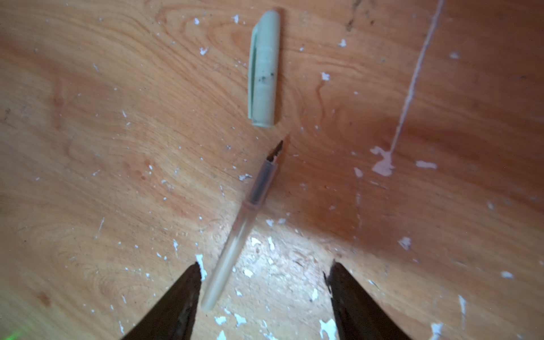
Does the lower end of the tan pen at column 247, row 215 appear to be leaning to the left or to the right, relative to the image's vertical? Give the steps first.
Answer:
Ends: lower column 204, row 310; upper column 282, row 140
Result: left
